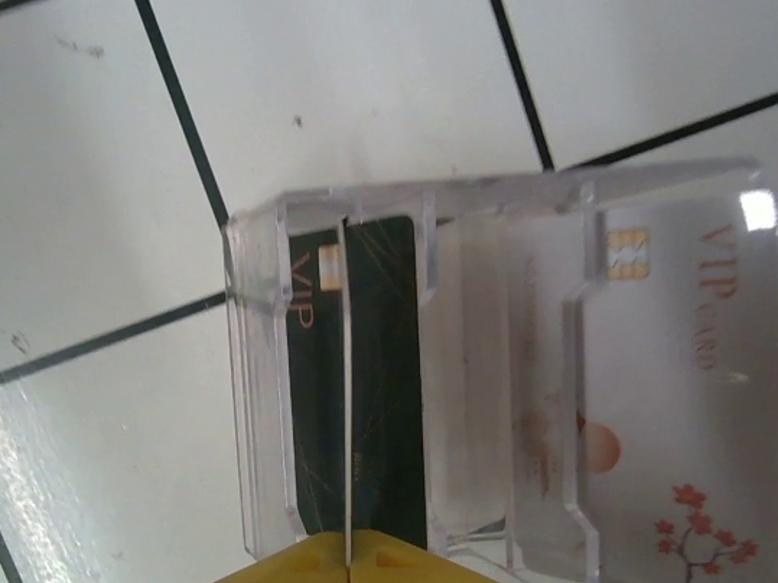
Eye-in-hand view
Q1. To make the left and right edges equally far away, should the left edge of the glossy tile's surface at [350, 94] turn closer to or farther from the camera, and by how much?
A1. Turn it farther from the camera by 5°

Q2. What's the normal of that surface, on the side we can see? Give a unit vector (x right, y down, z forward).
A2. (0.16, -0.02, -0.99)

